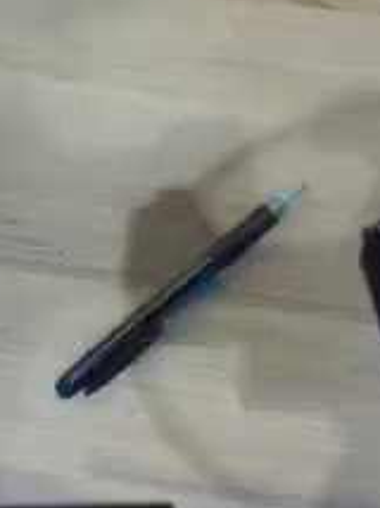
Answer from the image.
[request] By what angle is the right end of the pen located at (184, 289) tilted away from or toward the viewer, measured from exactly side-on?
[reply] 9 degrees toward the viewer
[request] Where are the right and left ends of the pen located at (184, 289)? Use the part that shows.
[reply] (303, 182) and (62, 399)
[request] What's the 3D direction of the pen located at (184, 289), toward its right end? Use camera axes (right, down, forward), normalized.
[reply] x=0.74, y=-0.67, z=-0.12
